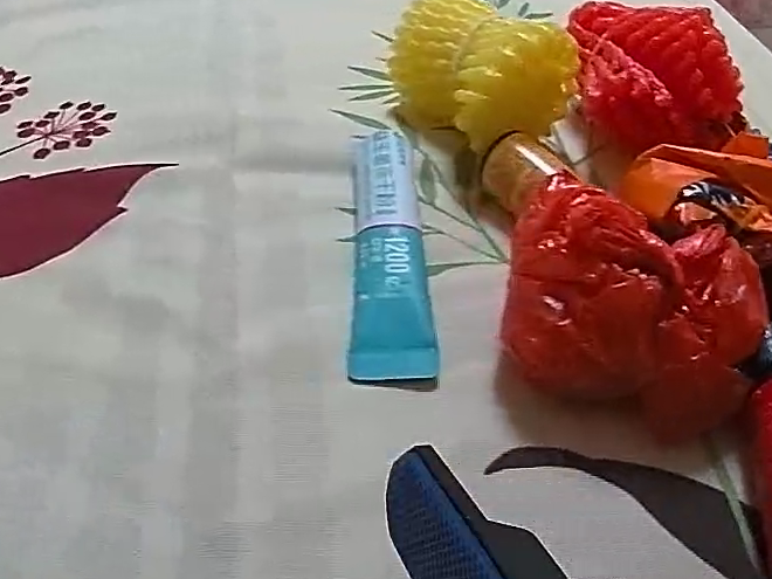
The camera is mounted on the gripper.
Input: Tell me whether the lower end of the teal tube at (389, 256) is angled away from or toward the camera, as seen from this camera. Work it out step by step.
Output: Ends: lower (391, 382); upper (381, 130)
Axis, upper to lower (right, down, forward): [0.02, 0.79, -0.62]
Result: Toward
